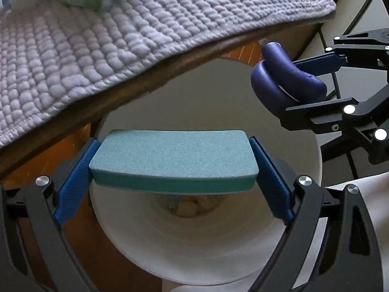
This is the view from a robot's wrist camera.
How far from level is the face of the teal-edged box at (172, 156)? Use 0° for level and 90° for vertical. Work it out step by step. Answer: Normal (right, down, forward): (0.02, -0.76, -0.65)
Up: (0.15, -0.24, -0.96)
Result: 36 degrees
